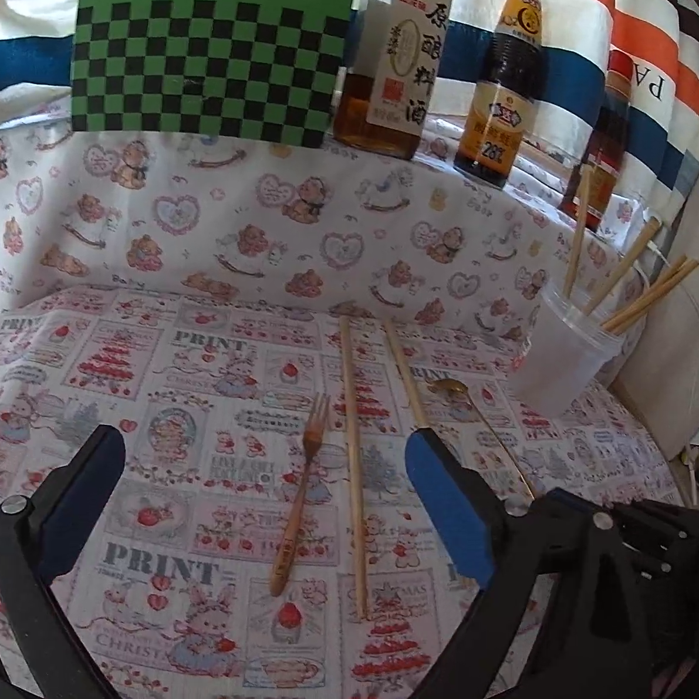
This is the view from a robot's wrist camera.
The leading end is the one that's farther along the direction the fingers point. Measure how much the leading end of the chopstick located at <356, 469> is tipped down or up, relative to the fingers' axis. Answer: 22 deg up
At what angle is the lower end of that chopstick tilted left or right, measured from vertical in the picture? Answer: 3 deg right
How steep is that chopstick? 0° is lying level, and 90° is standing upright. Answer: 1 deg
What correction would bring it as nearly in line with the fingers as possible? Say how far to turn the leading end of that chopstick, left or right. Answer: turn it 7 deg left
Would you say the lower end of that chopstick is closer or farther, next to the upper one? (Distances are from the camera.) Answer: closer
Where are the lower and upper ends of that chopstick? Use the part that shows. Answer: <359, 621> and <341, 316>
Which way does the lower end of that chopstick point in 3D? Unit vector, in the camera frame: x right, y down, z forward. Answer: [0.08, 0.65, -0.76]
